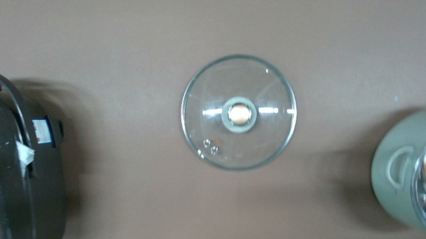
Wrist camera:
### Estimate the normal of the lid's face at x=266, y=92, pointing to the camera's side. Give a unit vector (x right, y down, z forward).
(-0.03, -0.01, -1.00)

